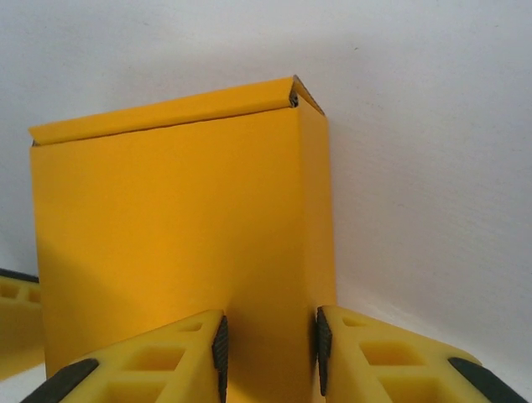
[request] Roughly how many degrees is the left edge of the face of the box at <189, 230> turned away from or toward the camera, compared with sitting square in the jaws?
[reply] 23° away
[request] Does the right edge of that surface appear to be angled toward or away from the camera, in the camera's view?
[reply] Toward
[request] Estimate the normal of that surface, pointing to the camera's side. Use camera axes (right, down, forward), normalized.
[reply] [-0.40, 0.03, -0.91]
